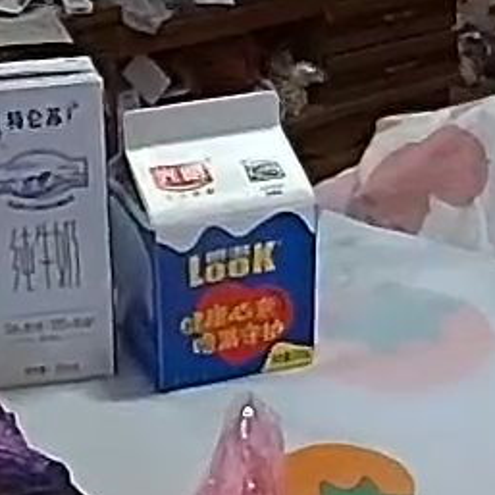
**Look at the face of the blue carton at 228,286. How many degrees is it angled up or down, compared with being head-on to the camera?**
24° down.

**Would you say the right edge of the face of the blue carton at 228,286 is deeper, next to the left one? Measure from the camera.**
Yes.

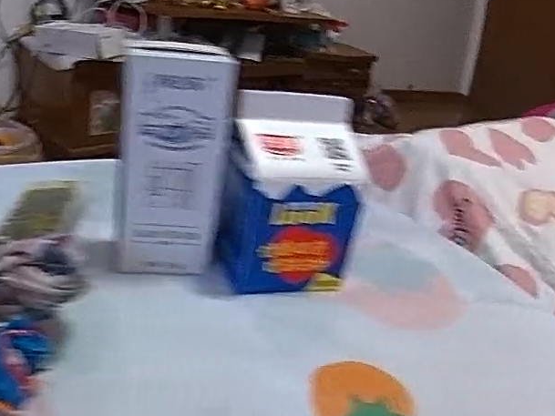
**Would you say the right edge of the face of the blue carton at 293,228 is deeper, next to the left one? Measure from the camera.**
Yes.

